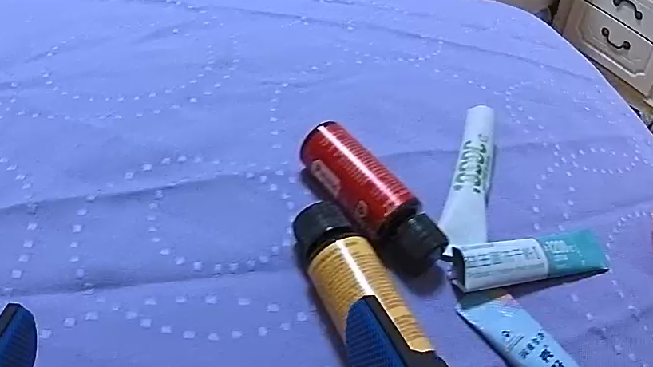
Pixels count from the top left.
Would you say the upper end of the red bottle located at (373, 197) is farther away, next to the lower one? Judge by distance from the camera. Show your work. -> Ends: upper (310, 132); lower (433, 264)
Axis, lower to upper (right, down, forward): [-0.62, -0.67, 0.40]
Result: Yes.
